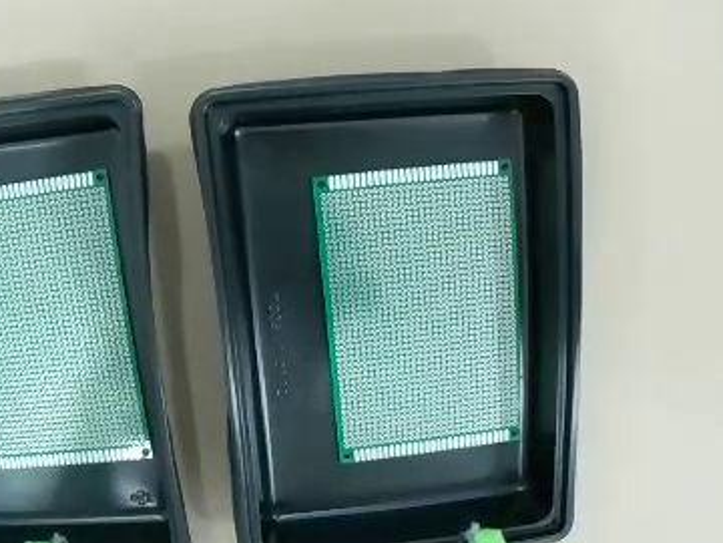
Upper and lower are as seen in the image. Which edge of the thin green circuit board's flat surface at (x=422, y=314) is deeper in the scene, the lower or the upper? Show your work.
Normal (right, down, forward): (0.14, 0.20, -0.97)
Result: The lower edge
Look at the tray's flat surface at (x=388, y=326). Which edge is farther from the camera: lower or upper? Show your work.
Normal (right, down, forward): (0.13, 0.19, -0.97)
Result: The lower edge
